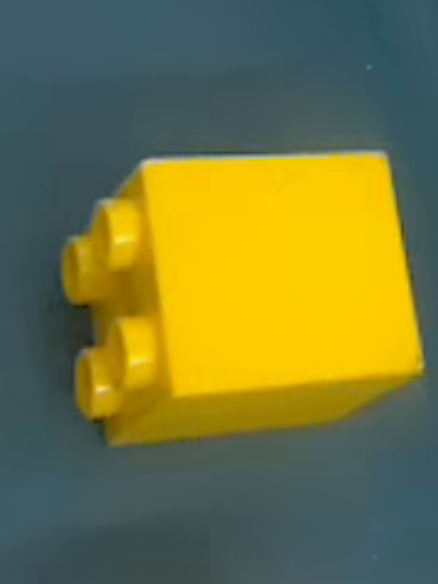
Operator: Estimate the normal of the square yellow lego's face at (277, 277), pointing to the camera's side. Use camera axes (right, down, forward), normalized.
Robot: [0.34, -0.26, -0.90]
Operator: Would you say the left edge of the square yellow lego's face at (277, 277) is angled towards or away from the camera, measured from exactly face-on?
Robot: Towards.
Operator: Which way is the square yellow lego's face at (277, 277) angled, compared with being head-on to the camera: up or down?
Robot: Up.
